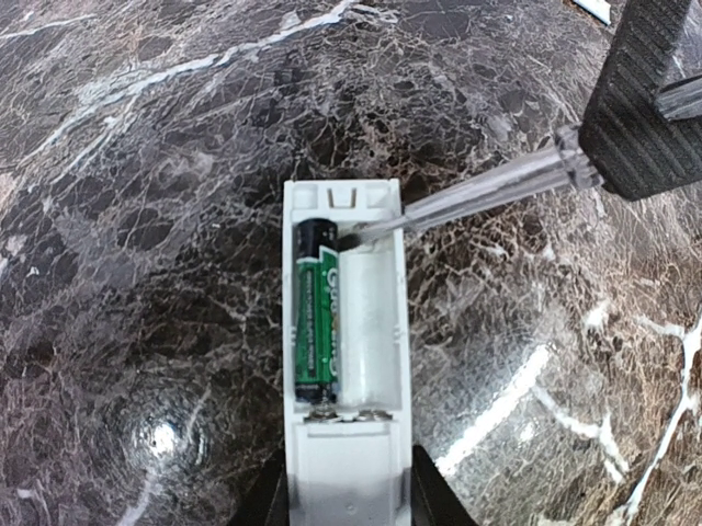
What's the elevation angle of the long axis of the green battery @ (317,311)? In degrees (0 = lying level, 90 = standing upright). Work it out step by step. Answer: Ends: upper (317,219); lower (318,403)
Axis, lower to upper (right, down, forward): [-0.03, -0.95, 0.32]
Up: [0.10, -0.24, -0.97]
Result: 5 degrees
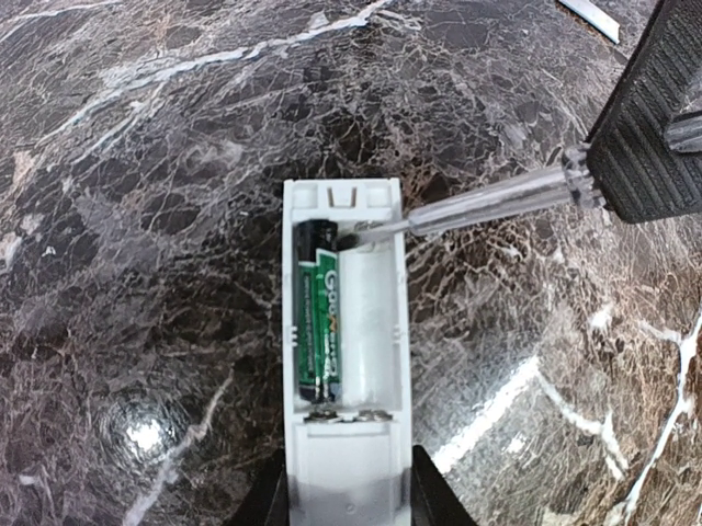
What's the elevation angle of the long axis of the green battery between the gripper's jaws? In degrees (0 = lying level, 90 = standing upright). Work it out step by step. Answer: Ends: upper (317,220); lower (320,402)
Axis, lower to upper (right, down, forward): [-0.02, -0.98, 0.18]
Up: [0.13, -0.25, -0.96]
Result: 4 degrees
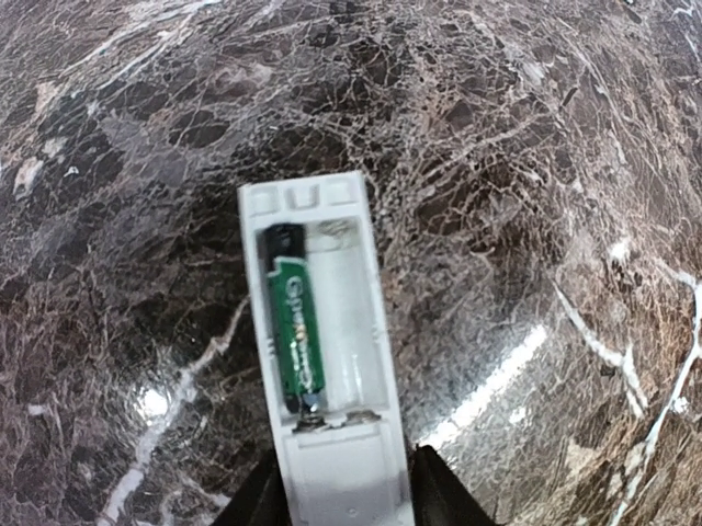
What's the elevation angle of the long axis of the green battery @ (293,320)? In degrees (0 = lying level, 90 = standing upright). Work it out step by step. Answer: Ends: upper (282,223); lower (307,417)
Axis, lower to upper (right, down, forward): [-0.14, -0.97, 0.18]
Up: [0.12, -0.17, -0.98]
Result: 2 degrees
